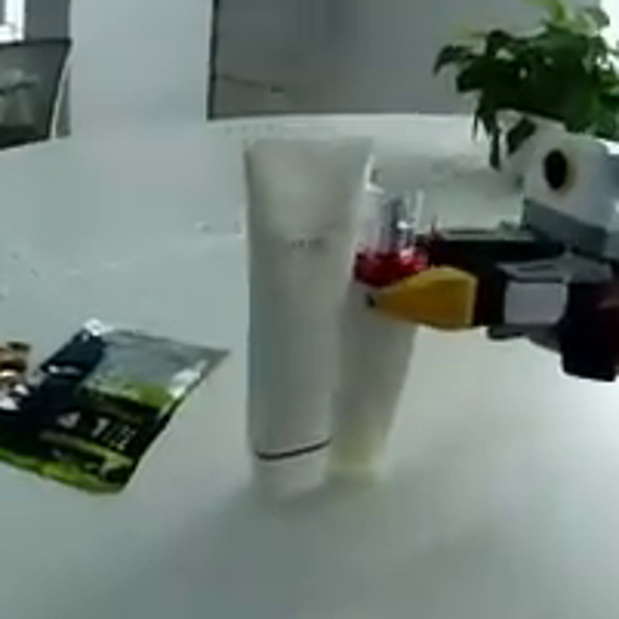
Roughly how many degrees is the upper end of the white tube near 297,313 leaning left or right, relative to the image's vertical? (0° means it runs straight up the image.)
3° right
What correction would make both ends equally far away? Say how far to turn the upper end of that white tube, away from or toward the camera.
turn it 27° away from the camera
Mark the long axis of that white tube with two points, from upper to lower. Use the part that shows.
308,136 and 286,492
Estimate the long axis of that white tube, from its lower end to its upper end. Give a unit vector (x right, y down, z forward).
x=0.06, y=-0.91, z=-0.42
